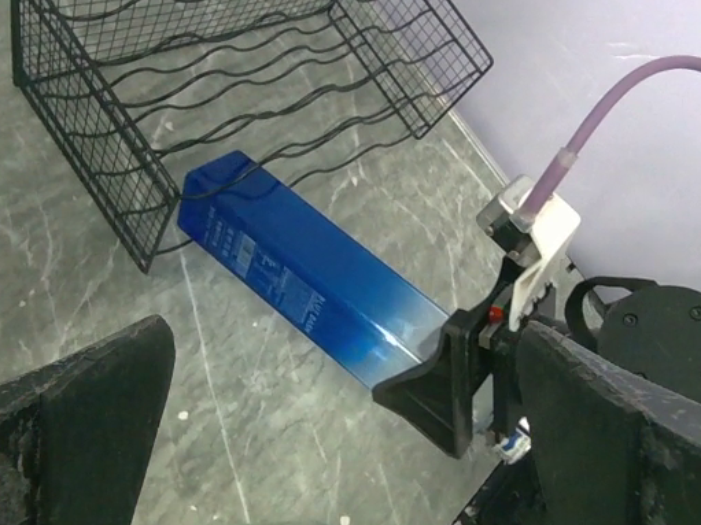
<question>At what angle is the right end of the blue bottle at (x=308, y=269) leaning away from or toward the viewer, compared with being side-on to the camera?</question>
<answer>toward by 19°</answer>
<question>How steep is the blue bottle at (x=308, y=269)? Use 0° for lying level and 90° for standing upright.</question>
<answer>19°</answer>
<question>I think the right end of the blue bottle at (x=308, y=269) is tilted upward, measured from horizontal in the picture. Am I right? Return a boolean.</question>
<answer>false</answer>
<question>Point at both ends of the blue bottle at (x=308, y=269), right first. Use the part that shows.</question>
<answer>(x=423, y=364) and (x=189, y=171)</answer>
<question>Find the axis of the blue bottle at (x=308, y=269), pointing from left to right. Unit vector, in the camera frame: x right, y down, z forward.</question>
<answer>(0.76, 0.60, -0.25)</answer>
